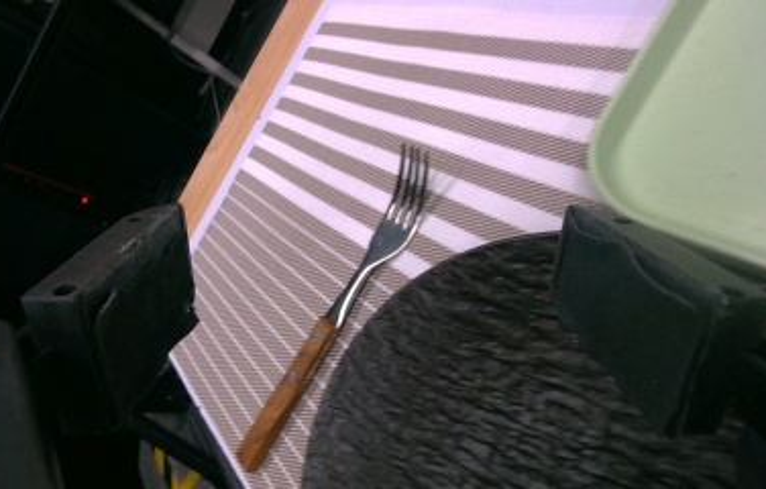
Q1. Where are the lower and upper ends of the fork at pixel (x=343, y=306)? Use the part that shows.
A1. (x=239, y=465) and (x=438, y=159)

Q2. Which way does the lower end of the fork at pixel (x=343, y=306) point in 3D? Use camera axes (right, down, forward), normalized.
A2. (-0.54, 0.84, -0.03)

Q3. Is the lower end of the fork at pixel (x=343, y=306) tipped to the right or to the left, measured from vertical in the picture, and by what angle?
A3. 33 degrees left

